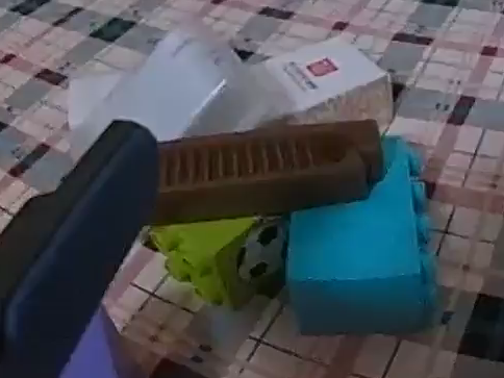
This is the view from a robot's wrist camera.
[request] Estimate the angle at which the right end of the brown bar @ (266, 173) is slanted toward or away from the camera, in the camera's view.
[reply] 1° toward the camera
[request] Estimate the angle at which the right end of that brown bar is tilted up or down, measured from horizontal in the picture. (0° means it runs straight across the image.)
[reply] 9° up
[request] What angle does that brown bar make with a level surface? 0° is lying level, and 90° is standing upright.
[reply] 0°
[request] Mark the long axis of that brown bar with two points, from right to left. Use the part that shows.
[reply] (384, 151) and (148, 189)
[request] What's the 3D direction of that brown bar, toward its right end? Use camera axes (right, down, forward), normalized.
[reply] [0.98, -0.17, -0.05]
